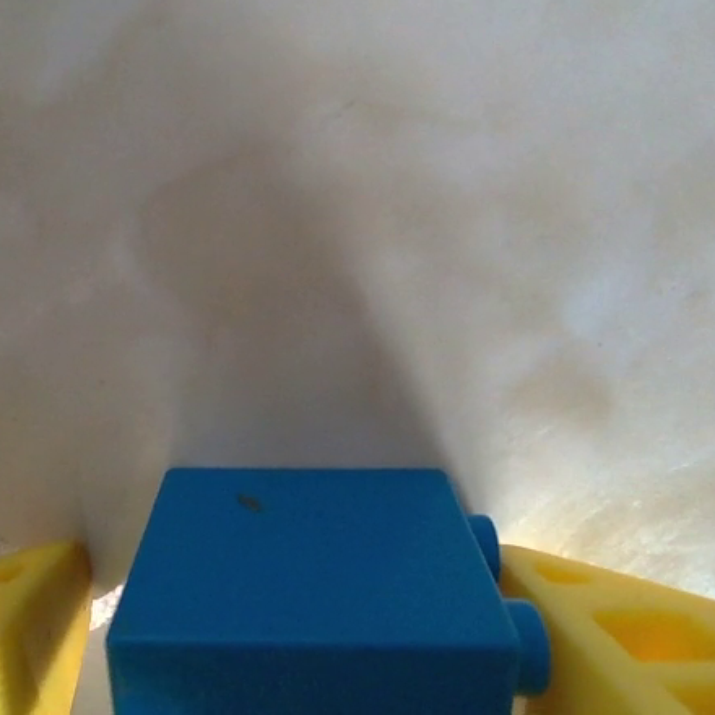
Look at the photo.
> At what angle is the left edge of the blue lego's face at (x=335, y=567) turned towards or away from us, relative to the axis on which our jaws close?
0 deg.
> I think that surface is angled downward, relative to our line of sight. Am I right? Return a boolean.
False
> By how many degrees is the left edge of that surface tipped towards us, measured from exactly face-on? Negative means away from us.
3
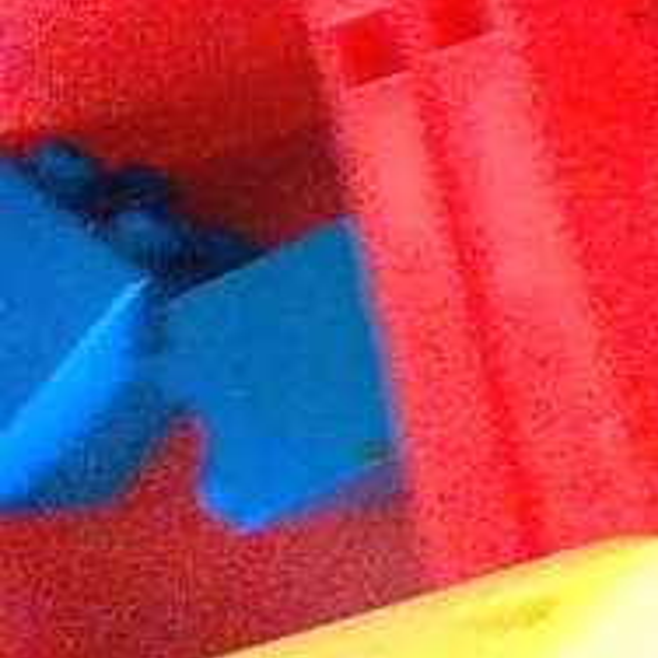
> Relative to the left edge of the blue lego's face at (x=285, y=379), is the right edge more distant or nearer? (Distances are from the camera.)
Nearer.
